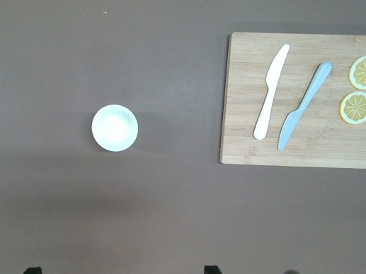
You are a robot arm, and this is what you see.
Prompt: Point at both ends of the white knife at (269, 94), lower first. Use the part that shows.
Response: (258, 139) and (282, 43)

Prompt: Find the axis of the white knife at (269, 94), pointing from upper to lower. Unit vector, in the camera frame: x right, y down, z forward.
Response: (-0.19, 0.98, 0.03)

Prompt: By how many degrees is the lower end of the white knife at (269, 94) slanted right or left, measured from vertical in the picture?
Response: Left by 14 degrees.

